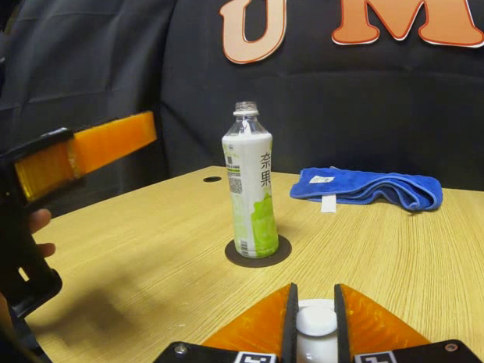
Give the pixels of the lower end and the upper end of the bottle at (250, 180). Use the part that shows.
(260, 257) and (245, 101)
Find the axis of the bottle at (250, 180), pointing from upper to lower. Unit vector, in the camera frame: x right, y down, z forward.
x=0.09, y=0.97, z=0.22
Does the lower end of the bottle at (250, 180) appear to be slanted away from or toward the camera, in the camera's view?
Away.
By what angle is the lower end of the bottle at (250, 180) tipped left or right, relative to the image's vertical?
6 degrees right.
